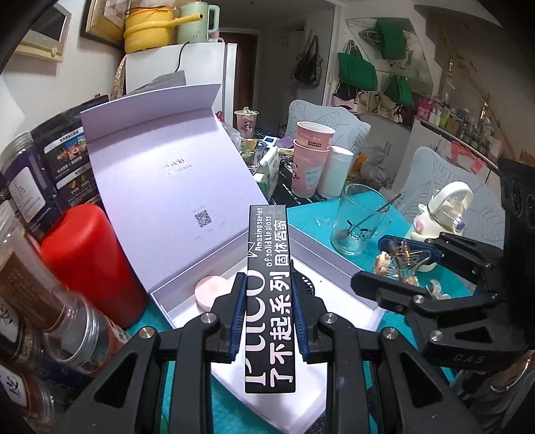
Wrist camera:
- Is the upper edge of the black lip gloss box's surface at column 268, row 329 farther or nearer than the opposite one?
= farther
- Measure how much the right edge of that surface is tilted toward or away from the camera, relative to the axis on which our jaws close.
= toward the camera by 2 degrees
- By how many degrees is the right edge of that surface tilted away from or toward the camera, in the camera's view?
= toward the camera by 1 degree
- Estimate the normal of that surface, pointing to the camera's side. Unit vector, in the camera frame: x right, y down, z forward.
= x=-0.01, y=-0.64, z=-0.77
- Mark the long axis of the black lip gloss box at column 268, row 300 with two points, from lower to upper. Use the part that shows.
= column 268, row 393 and column 268, row 205
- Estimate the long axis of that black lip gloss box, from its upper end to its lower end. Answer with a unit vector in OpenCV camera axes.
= x=0.00, y=0.78, z=-0.63
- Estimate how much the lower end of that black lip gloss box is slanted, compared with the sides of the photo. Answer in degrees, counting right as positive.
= 0
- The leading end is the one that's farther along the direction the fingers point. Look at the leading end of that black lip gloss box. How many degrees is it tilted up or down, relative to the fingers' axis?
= up by 38 degrees
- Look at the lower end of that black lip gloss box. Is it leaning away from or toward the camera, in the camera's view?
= toward the camera
